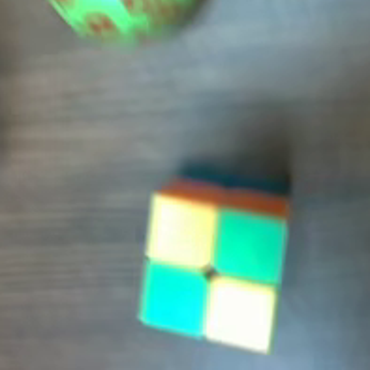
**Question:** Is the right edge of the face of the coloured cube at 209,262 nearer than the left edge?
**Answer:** yes

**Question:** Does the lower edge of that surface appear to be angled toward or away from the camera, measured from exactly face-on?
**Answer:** away from the camera

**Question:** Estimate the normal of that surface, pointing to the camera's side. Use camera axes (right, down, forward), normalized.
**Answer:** x=-0.22, y=0.21, z=-0.95

